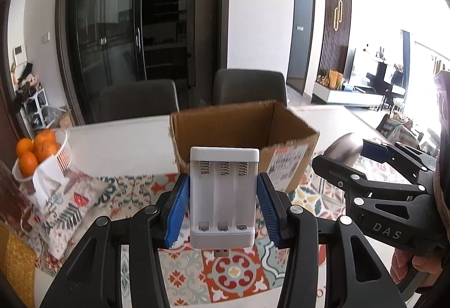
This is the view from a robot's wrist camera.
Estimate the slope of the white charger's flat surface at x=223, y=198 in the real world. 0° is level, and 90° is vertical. 36°.
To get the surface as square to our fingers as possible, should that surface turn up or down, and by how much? Turn it 34° down.
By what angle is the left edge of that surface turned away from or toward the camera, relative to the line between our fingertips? 1° toward.
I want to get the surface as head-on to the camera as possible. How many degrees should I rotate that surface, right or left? Turn it 2° left.
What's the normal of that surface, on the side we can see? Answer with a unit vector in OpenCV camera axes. (0.04, -0.22, -0.98)
